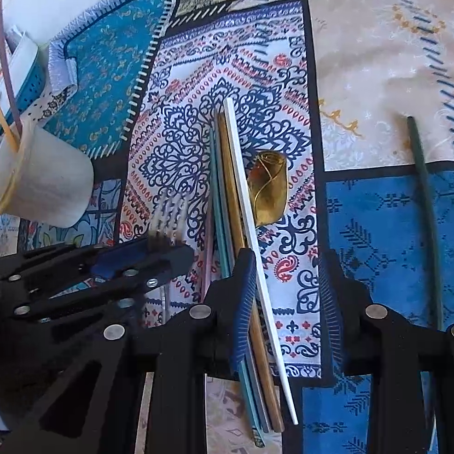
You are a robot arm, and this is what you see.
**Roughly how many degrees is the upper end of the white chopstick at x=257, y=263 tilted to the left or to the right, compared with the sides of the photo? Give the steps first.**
Ends: upper x=227, y=97; lower x=296, y=424
Result: 12 degrees left.

